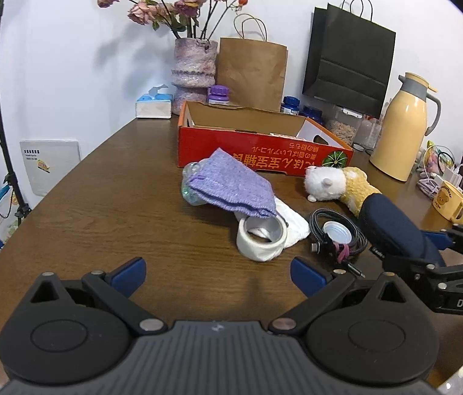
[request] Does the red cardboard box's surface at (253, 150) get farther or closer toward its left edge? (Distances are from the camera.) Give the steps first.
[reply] Normal (right, down, forward): x=0.14, y=0.60, z=-0.79
Result: Closer
